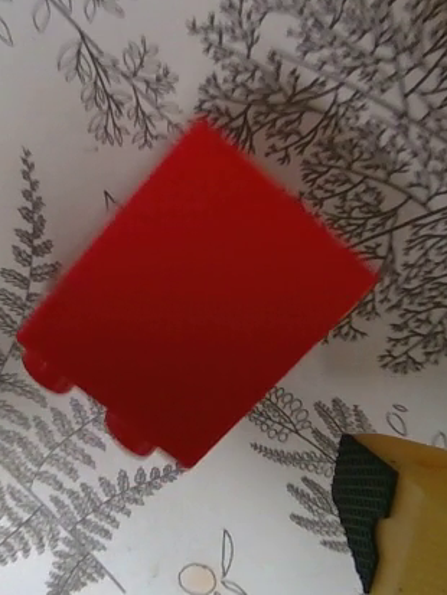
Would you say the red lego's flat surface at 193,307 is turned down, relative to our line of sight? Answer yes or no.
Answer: yes
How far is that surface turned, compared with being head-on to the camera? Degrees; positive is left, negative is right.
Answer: -2
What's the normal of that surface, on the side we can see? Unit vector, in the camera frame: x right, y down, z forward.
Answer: (0.09, 0.28, -0.96)
